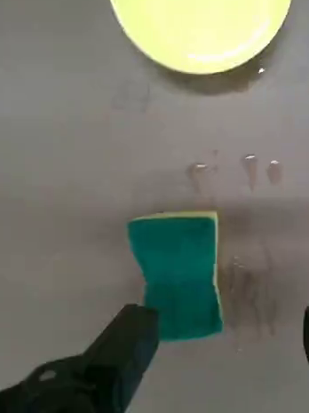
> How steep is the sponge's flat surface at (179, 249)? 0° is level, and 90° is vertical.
3°
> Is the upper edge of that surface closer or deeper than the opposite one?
closer
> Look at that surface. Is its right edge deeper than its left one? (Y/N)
N
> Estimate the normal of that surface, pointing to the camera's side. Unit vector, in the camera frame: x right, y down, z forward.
(-0.25, 0.22, -0.94)
